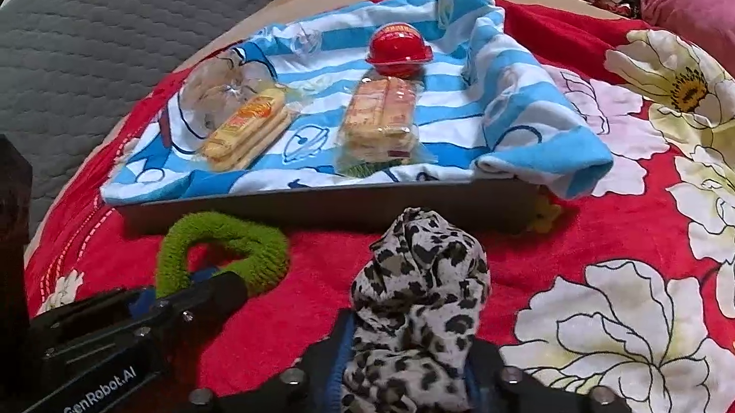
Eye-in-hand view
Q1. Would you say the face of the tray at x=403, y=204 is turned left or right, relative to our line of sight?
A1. Left.

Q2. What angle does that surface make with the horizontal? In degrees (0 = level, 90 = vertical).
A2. 81 degrees.

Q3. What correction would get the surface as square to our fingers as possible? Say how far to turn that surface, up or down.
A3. Turn it up by 33 degrees.

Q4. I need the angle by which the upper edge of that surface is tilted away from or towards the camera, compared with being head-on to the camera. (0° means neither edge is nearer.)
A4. Towards by 42 degrees.

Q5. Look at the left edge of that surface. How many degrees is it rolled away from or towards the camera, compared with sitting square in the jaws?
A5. Away by 8 degrees.

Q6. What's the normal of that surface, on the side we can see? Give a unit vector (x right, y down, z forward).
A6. (-0.21, 0.67, -0.72)

